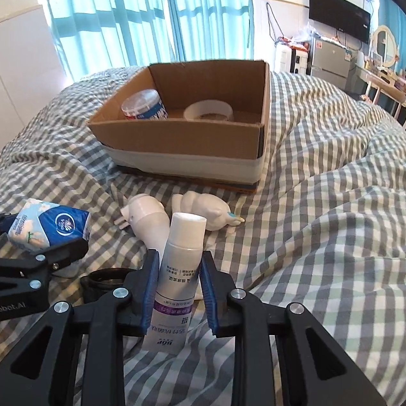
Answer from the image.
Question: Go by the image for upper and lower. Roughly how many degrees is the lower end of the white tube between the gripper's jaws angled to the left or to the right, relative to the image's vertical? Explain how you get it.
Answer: Ends: lower (164,353); upper (190,213)
Result: left by 11°

